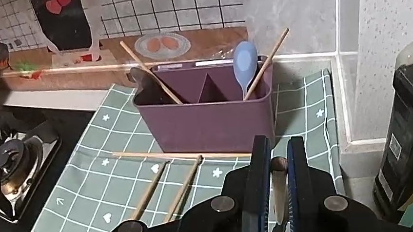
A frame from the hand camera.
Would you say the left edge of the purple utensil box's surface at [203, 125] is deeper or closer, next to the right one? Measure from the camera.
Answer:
Deeper
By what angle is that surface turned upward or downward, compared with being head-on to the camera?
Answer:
48° downward
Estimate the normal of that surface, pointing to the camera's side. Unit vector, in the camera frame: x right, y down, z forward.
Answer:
(-0.19, 0.71, -0.68)
